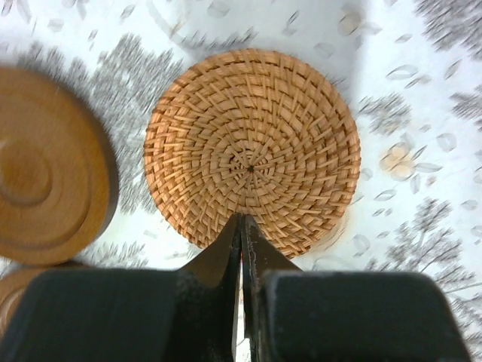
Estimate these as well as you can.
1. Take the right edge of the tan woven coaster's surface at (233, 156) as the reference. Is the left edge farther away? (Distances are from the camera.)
yes
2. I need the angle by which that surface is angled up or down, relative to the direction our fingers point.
34° up
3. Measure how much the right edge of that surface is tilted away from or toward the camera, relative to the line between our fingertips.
7° toward
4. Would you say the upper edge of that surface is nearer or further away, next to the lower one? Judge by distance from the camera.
nearer
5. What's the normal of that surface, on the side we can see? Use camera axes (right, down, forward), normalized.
x=-0.15, y=0.26, z=-0.96
